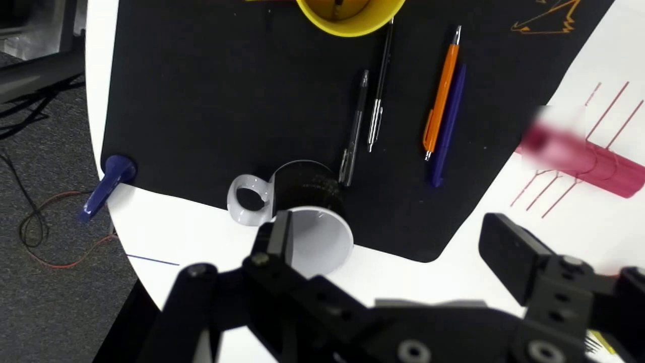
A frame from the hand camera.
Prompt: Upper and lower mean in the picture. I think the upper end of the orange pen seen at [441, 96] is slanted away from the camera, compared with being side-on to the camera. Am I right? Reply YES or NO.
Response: NO

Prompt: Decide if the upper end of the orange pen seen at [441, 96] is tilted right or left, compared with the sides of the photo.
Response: right

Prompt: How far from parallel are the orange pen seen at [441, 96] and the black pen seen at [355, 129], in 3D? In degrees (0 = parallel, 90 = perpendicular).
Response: 3 deg

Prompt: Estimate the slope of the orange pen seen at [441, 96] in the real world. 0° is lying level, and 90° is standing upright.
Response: 3 deg

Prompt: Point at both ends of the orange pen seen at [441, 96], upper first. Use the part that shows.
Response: [460, 25] and [424, 160]

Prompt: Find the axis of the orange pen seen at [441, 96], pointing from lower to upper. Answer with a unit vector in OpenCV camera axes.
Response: (0.12, -0.90, -0.43)

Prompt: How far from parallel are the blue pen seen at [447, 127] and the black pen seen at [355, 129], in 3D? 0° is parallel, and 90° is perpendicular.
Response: 4 deg

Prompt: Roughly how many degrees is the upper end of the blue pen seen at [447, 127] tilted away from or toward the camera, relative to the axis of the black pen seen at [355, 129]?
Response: 1 deg away

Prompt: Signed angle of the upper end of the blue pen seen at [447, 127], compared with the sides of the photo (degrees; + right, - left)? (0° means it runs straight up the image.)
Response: 14

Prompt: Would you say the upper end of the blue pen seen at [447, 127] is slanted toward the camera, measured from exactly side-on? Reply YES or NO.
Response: YES

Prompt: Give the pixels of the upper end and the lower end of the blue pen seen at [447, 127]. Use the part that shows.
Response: [463, 64] and [432, 186]

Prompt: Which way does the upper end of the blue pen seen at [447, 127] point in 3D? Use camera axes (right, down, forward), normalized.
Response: (0.09, -0.90, -0.43)

